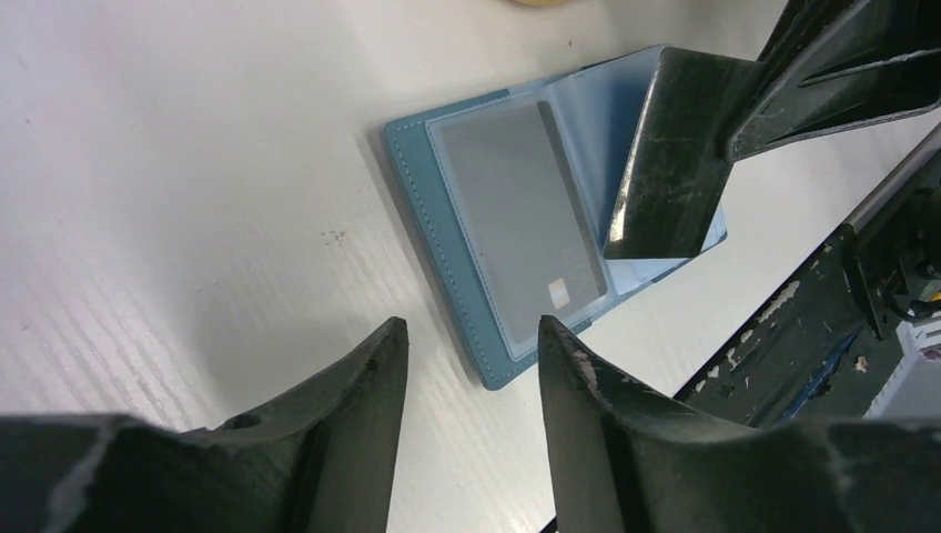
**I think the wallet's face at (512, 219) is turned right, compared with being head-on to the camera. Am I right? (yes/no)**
Yes.

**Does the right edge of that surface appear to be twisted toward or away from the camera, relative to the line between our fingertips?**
Away.

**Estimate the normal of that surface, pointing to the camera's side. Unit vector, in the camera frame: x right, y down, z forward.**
[0.47, -0.04, -0.88]

